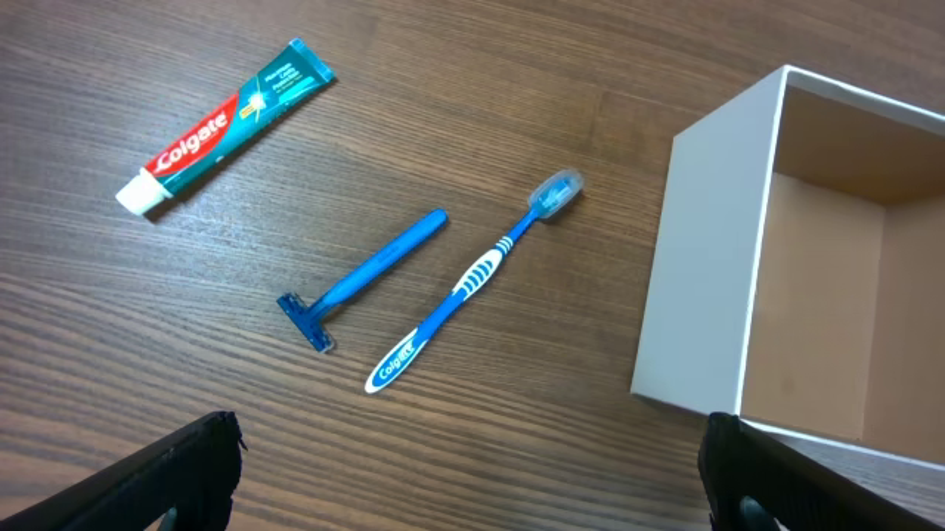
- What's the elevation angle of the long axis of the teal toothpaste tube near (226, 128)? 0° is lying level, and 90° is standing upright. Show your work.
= Ends: right (320, 57); left (124, 205)
Axis, left to right (right, down, forward): (0.66, -0.69, 0.29)
Up: (0.16, -0.12, -0.98)
Result: 5 degrees.
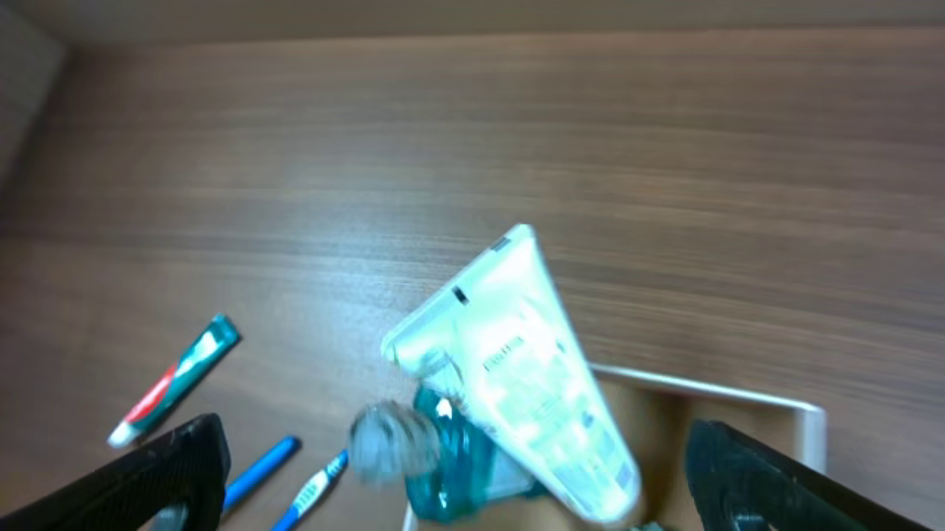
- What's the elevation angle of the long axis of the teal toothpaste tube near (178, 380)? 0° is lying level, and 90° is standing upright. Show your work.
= Ends: upper (233, 323); lower (113, 446)
Axis, lower to upper (right, down, forward): (0.68, -0.73, 0.11)
Up: (-0.26, -0.28, -0.92)
Result: 4 degrees.
